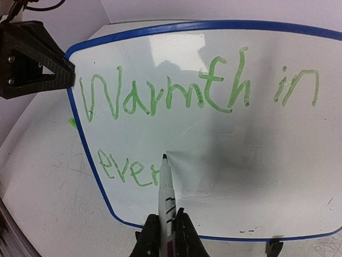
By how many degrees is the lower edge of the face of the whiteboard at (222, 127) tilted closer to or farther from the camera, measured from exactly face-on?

Farther by 26 degrees

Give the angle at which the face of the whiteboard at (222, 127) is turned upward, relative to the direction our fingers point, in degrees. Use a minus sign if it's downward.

-1

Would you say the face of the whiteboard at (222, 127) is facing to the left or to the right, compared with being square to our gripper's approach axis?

Left

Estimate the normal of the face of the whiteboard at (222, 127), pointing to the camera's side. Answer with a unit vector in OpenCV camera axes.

[-0.24, 0.44, -0.87]

